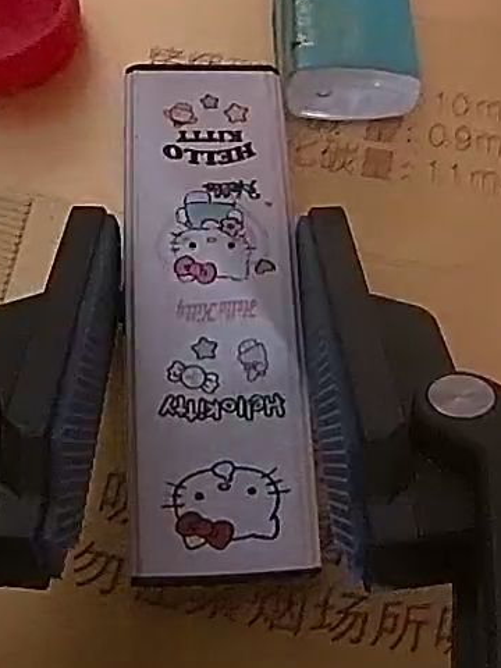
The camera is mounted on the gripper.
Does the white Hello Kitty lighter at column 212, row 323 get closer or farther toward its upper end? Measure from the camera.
Farther.
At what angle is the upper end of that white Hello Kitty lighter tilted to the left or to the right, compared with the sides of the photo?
To the left by 2 deg.
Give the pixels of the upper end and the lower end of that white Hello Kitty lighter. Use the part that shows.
column 202, row 61 and column 222, row 582
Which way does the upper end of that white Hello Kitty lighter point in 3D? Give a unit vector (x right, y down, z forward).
[-0.05, -0.98, 0.20]
